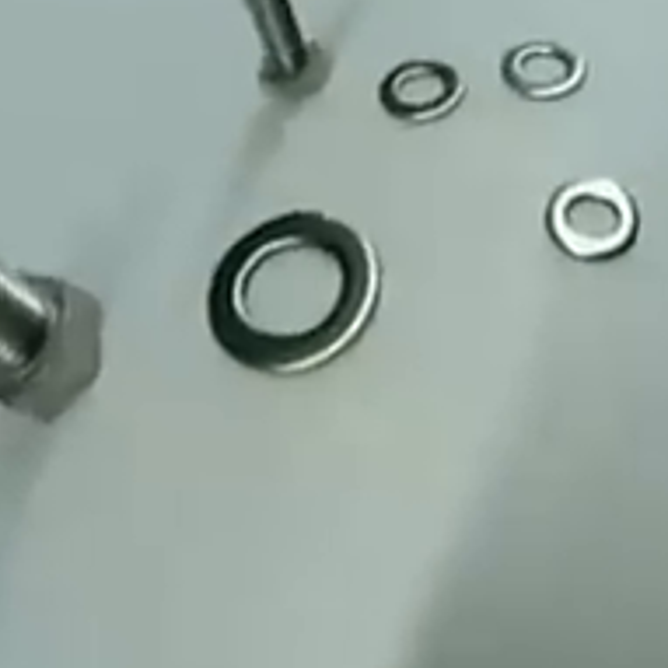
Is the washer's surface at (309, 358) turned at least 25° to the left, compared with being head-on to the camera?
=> No
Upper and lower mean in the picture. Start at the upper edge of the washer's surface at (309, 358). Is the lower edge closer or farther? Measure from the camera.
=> Closer
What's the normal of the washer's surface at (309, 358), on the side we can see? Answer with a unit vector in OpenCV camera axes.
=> [-0.22, -0.41, -0.89]
